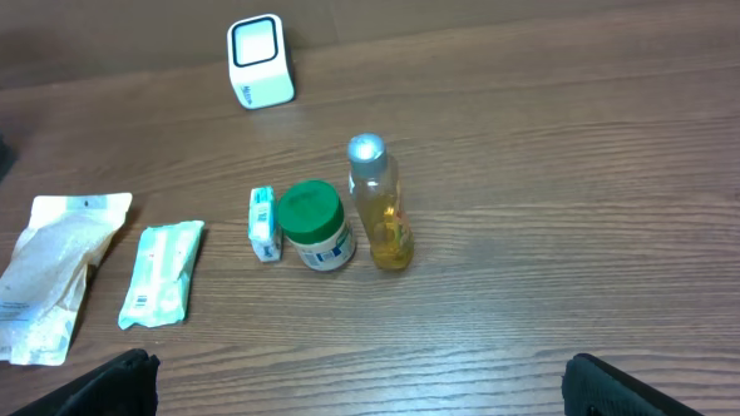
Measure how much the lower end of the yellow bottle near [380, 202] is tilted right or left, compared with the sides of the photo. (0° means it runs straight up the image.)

Right by 17 degrees.

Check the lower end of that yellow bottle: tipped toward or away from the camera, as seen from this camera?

Away.

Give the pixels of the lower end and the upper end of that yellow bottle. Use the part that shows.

[400, 269] and [359, 135]

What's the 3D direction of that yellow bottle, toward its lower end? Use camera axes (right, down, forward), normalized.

(0.22, 0.67, 0.71)

